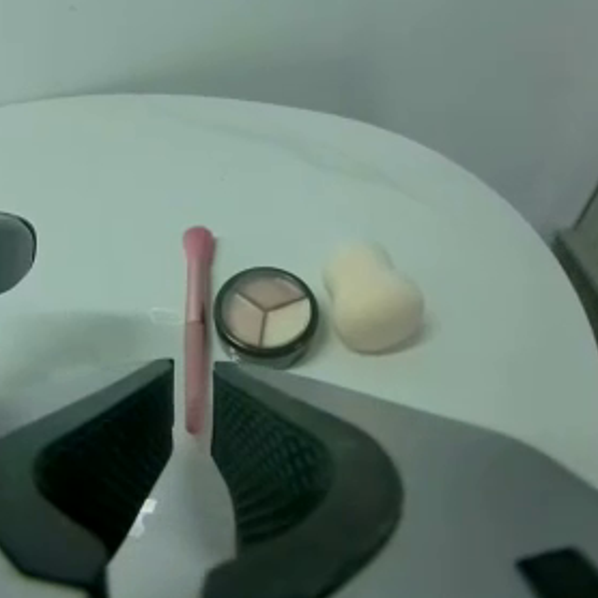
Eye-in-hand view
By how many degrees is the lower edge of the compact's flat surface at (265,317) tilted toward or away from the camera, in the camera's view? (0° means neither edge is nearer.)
25 degrees toward
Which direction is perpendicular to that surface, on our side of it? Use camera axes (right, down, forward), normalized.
x=0.13, y=-0.48, z=-0.87
